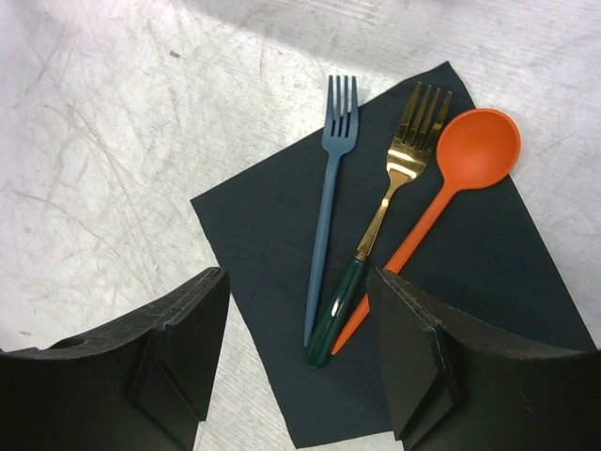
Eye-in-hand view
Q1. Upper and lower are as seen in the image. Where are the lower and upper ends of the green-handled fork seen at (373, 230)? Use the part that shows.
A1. (310, 365) and (439, 88)

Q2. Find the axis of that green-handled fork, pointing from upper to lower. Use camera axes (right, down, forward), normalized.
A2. (-0.39, 0.90, 0.18)

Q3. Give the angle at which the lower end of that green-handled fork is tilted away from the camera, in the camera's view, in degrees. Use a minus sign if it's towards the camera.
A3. 8

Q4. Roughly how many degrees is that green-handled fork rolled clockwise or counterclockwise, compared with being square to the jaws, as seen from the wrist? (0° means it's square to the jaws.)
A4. clockwise by 28 degrees

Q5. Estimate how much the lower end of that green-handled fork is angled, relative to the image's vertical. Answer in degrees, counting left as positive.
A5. 25

